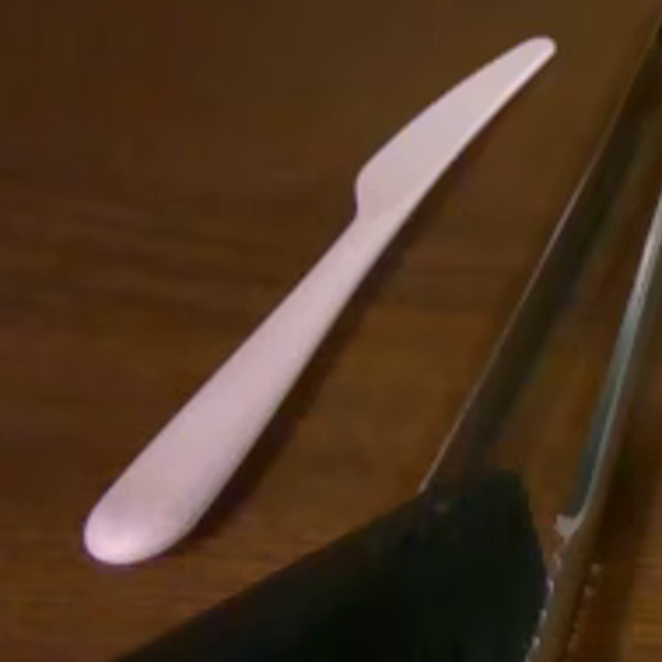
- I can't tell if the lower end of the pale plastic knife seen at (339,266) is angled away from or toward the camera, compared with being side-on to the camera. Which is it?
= Toward.
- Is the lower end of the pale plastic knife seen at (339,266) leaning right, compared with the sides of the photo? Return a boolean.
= False
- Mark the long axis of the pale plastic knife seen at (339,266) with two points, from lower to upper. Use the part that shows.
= (112,564) and (523,23)
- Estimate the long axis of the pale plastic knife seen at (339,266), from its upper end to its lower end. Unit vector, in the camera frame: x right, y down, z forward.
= [-0.46, 0.77, -0.46]
